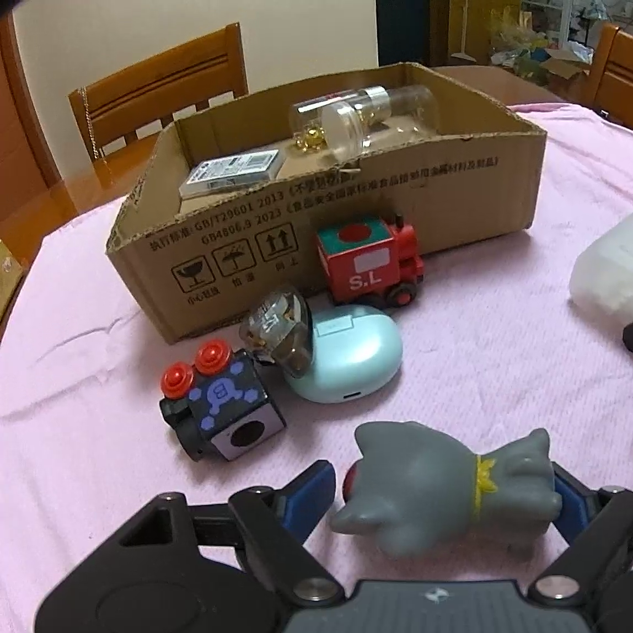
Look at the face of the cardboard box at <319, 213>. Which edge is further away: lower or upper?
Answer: Lower
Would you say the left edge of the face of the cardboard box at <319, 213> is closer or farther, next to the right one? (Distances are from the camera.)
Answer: Closer
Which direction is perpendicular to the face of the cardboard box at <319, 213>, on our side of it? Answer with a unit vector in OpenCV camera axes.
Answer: [0.23, 0.67, -0.71]
